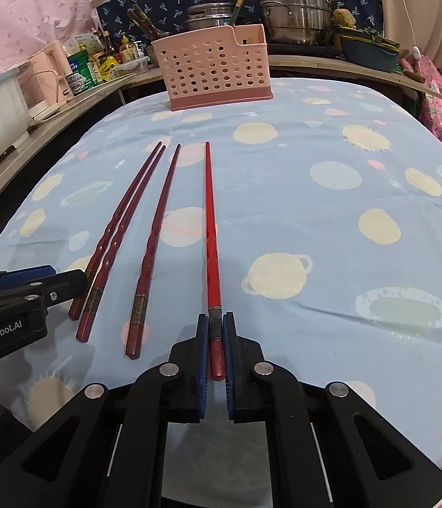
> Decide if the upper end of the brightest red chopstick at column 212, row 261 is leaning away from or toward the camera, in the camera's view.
Away
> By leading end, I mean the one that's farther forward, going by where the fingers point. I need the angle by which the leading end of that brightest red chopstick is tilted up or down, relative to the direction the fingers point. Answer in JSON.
{"direction": "up", "degrees": 37}
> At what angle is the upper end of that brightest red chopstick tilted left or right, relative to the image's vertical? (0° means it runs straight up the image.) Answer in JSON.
{"direction": "left", "degrees": 3}
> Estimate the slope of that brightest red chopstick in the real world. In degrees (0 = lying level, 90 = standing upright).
2°
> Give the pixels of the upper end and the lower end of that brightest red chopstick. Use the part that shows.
column 207, row 142 and column 218, row 381
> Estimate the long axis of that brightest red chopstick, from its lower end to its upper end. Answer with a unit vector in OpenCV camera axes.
x=-0.06, y=-0.77, z=0.64
